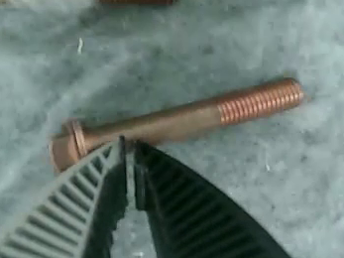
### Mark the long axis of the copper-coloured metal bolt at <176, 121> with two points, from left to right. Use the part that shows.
<49, 147> and <304, 95>

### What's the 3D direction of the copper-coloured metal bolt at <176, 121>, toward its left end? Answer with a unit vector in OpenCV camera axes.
x=-0.98, y=0.20, z=-0.08

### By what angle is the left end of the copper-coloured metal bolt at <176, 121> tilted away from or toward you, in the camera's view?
Toward by 6°

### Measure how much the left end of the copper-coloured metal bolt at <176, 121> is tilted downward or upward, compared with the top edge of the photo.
Down by 12°

